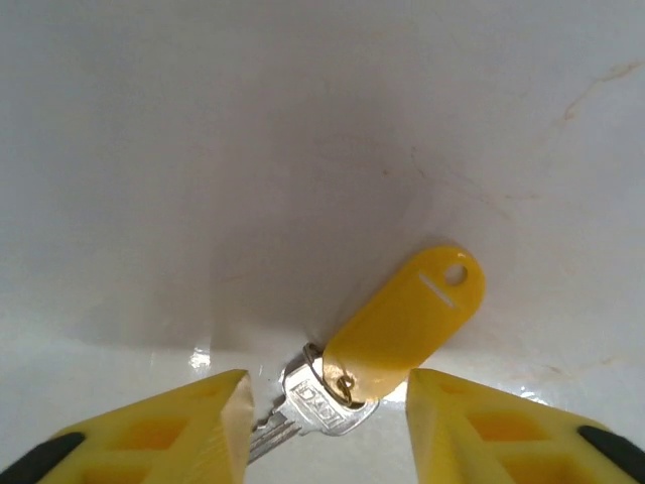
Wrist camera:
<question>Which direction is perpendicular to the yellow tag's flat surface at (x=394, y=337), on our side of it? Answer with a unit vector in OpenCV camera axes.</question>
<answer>[-0.06, 0.21, -0.98]</answer>
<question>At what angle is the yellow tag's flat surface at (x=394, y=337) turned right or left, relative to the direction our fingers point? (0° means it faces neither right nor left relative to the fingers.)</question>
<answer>left by 3 degrees</answer>
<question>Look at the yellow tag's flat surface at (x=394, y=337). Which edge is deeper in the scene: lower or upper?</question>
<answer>lower</answer>
